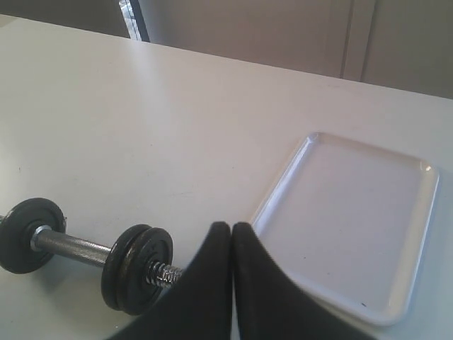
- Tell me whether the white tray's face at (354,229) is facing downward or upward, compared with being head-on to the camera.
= Upward.
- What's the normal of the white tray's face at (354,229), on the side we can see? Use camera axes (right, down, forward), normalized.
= x=-0.09, y=-0.67, z=-0.74
